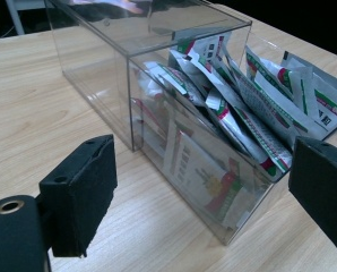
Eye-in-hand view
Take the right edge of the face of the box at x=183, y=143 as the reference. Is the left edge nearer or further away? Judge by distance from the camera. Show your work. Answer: Normal (right, down, forward): (-0.76, 0.42, -0.49)
Result: further away
